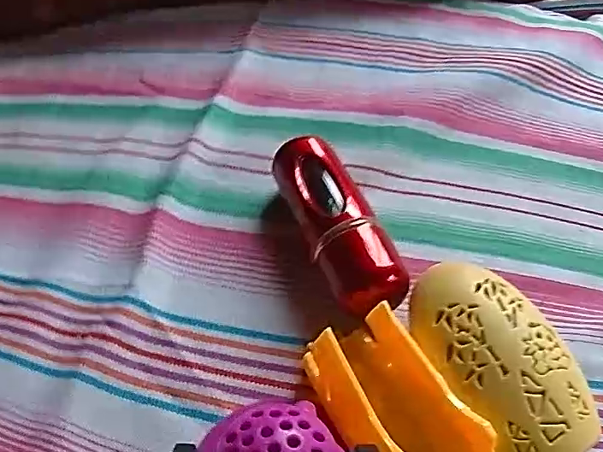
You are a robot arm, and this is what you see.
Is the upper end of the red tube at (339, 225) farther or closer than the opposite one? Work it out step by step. Ends: upper (290, 139); lower (385, 312)
Axis, lower to upper (right, down, forward): [-0.37, -0.74, 0.56]
Result: Farther.
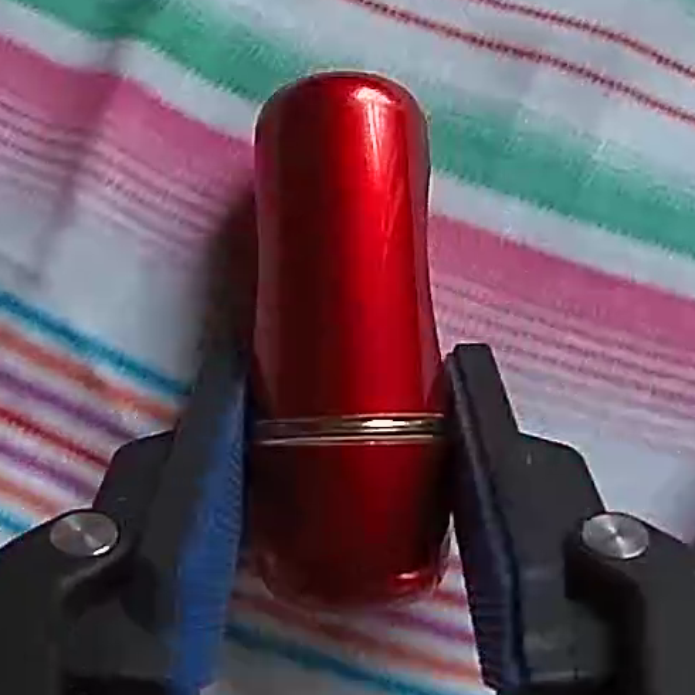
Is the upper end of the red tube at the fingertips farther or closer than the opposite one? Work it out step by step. Ends: upper (331, 73); lower (357, 604)
Axis, lower to upper (right, down, forward): [-0.05, -0.99, 0.16]
Result: Farther.
